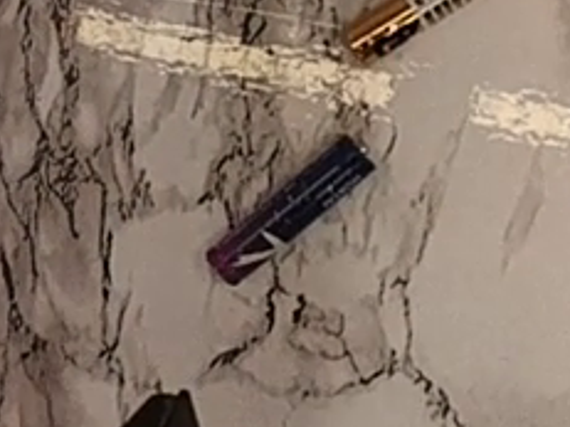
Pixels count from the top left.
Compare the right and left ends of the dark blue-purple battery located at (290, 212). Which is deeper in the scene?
left

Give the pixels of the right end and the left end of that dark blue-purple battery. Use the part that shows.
(361, 150) and (217, 273)

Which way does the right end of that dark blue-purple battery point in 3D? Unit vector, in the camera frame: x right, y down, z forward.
[0.75, -0.65, -0.15]

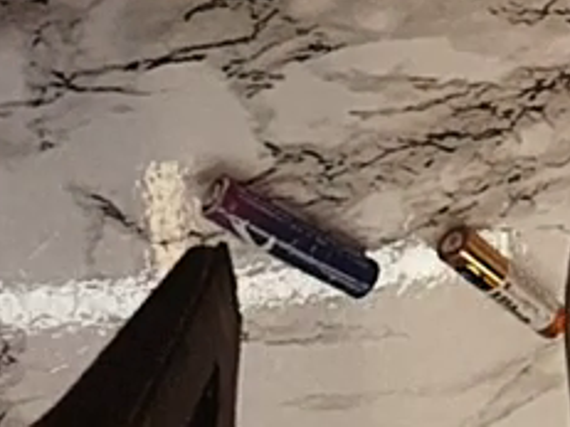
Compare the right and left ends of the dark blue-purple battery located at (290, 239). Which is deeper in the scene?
right

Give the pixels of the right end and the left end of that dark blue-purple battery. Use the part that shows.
(374, 283) and (207, 192)

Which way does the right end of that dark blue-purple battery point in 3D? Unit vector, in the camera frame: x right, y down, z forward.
[0.79, 0.45, 0.42]

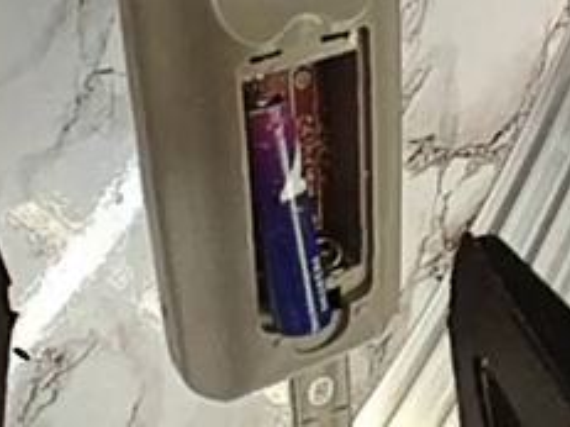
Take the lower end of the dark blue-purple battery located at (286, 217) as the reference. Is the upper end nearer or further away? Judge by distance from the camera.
nearer

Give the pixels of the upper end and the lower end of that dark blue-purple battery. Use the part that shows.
(265, 98) and (306, 336)

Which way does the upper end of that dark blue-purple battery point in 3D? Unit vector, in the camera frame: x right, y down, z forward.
[-0.15, -0.86, -0.49]

